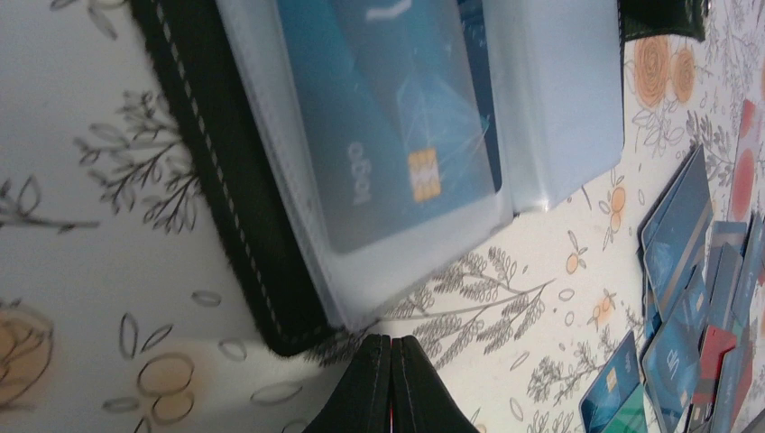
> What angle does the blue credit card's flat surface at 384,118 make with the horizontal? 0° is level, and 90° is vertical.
2°
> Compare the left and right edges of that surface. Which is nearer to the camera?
left
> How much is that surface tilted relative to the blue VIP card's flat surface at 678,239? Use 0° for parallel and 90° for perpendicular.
2°
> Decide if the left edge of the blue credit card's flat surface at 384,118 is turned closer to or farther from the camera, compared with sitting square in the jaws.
closer
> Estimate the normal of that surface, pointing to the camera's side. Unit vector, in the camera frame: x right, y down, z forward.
[0.58, 0.14, -0.80]
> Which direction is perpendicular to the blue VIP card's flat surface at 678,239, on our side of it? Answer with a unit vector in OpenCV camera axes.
[0.58, 0.11, -0.80]
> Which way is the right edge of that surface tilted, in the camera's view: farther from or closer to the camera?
farther
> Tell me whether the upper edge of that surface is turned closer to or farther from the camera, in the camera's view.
closer
